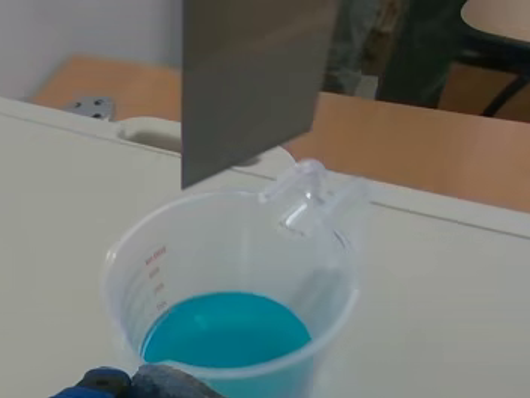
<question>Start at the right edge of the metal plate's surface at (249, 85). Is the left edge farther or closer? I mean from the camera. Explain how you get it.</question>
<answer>Normal (right, down, forward): (0.57, 0.51, -0.64)
Result: closer</answer>
